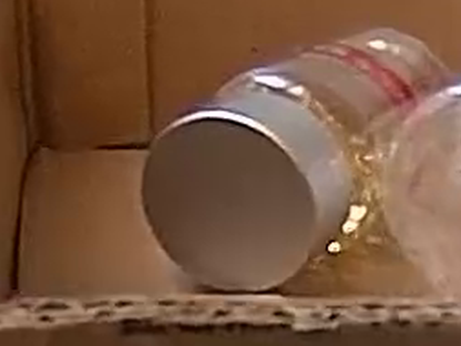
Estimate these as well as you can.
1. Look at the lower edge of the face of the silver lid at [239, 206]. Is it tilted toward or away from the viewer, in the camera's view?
away
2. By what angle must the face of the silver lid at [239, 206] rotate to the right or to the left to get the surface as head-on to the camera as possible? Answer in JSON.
{"turn": "right", "degrees": 27}
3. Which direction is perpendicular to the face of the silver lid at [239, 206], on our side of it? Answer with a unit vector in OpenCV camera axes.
[-0.44, 0.24, -0.86]
